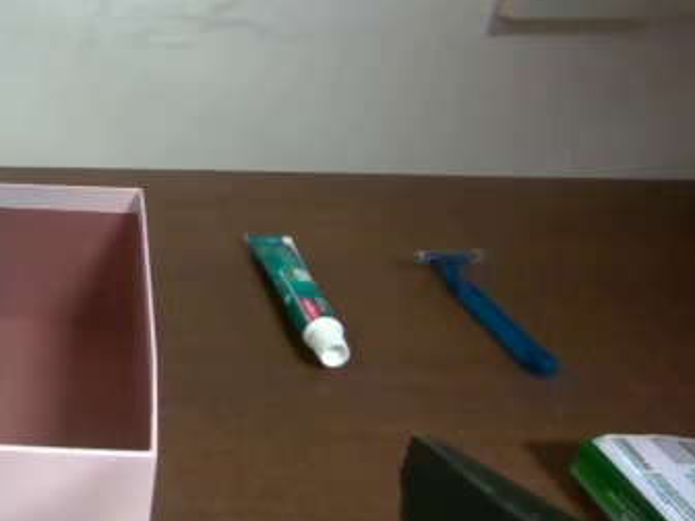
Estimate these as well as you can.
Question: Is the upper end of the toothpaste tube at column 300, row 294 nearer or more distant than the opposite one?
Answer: More distant

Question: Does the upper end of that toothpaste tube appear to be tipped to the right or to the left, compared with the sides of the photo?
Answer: To the left

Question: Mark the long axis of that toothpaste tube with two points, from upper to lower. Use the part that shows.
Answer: column 262, row 227 and column 340, row 365

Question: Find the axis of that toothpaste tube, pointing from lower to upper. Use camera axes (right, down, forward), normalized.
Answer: x=-0.33, y=-0.49, z=0.81

